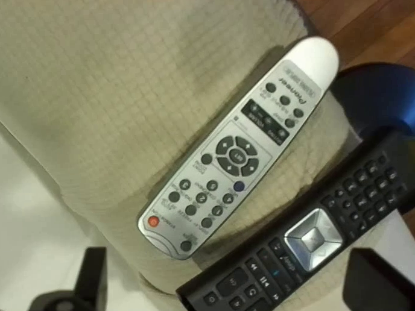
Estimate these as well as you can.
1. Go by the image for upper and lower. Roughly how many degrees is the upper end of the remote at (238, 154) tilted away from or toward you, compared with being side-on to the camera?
Away by 6 deg
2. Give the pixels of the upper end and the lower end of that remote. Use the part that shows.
(334, 46) and (155, 247)
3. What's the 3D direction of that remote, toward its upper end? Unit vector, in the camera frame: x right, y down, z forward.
x=0.66, y=-0.75, z=0.05
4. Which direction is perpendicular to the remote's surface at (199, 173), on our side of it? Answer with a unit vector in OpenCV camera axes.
x=0.20, y=0.14, z=-0.97
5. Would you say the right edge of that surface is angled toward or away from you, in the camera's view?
Away
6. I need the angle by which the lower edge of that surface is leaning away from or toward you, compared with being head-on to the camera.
Away by 10 deg
